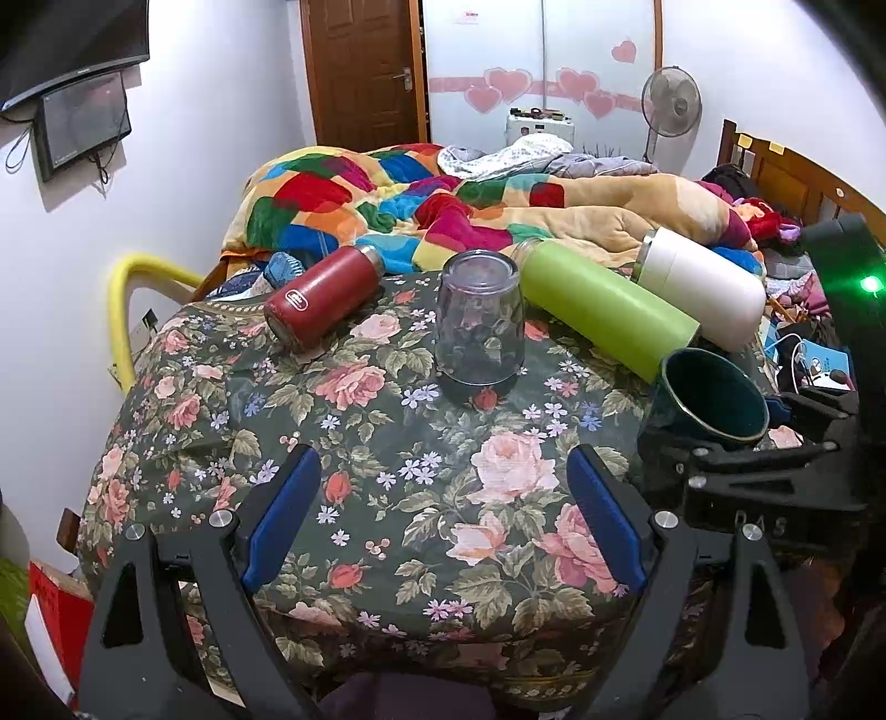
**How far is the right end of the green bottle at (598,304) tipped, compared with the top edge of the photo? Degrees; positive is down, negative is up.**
32

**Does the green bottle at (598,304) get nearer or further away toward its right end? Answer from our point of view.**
nearer

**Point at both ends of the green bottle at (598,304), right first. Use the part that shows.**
(681,361) and (511,253)

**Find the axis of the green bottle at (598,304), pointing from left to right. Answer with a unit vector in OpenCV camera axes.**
x=0.62, y=0.56, z=-0.55

